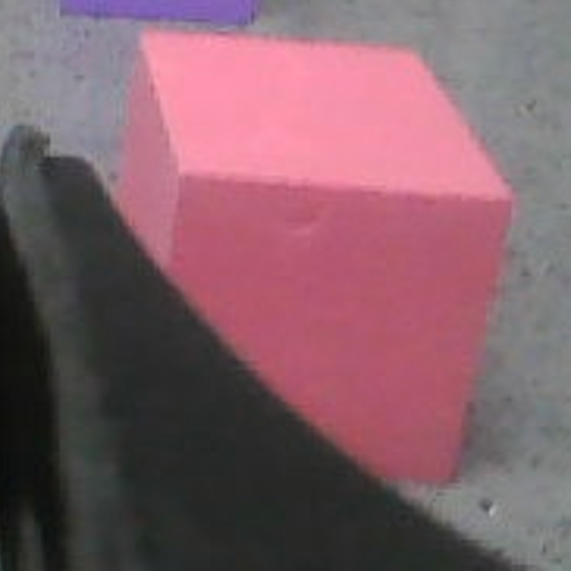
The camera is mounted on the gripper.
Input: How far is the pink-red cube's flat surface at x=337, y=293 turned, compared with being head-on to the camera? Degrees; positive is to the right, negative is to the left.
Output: 13
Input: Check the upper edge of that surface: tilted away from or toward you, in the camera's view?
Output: Toward
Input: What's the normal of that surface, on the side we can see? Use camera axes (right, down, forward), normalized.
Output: (0.16, 0.54, -0.83)
